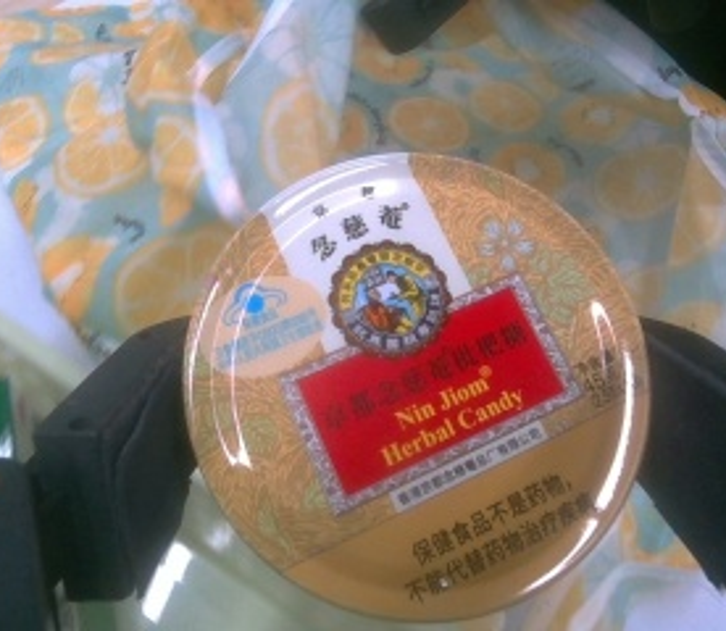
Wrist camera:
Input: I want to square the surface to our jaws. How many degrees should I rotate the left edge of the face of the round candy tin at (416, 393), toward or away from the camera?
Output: turn it away from the camera by 2°
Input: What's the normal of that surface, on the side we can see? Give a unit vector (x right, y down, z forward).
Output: (0.06, -0.19, -0.98)
